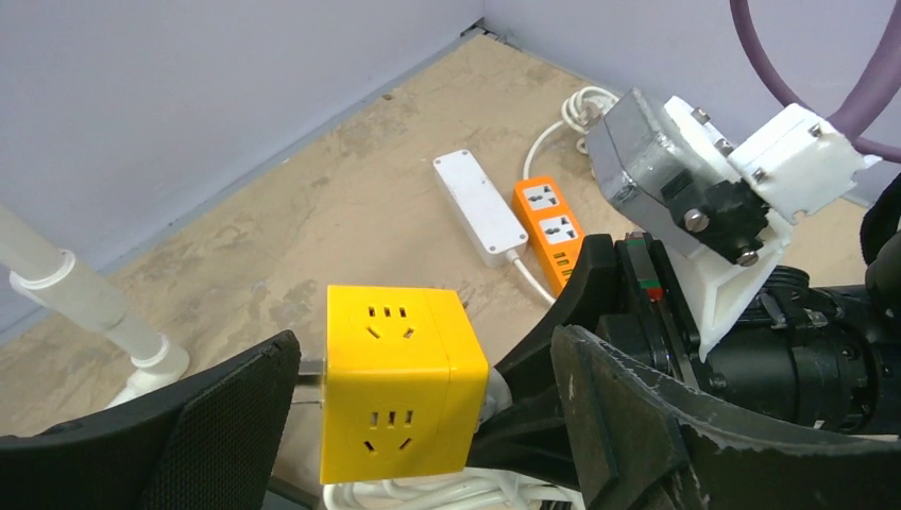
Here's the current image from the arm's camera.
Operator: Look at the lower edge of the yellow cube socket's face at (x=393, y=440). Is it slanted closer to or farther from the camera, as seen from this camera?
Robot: Farther
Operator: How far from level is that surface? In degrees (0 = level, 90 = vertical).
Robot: 66°
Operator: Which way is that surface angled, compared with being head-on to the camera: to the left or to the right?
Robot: Right
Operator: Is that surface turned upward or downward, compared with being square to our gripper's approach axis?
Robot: Up
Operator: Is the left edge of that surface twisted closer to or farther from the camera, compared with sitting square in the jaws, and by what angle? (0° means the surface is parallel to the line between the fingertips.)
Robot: Closer by 13°
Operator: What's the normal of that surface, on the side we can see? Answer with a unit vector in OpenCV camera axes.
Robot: (0.23, 0.47, -0.85)
